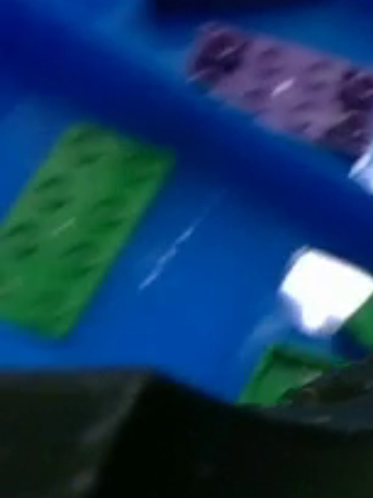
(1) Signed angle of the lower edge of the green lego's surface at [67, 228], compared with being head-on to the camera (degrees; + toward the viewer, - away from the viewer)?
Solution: 12
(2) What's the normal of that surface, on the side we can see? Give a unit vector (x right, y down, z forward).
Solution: x=-0.02, y=-0.18, z=-0.98
